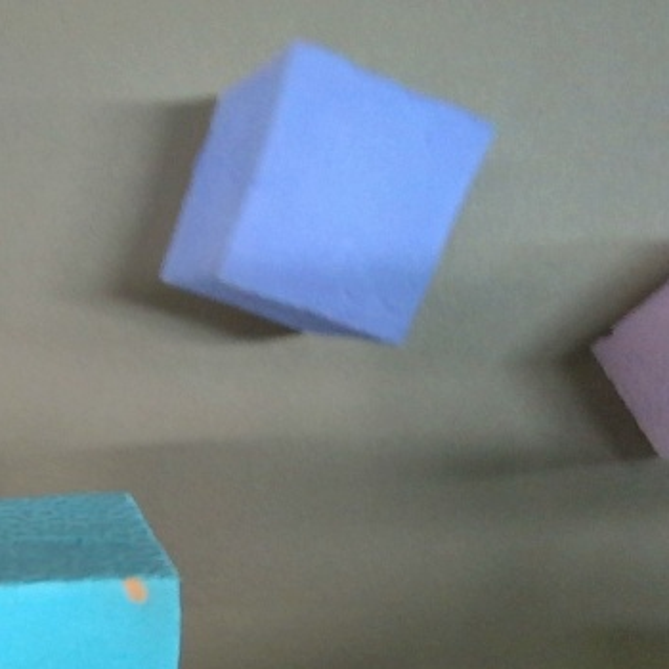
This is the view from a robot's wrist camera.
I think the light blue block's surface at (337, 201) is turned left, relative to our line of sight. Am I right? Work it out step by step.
Normal (right, down, forward): x=0.44, y=0.10, z=-0.89
Result: no

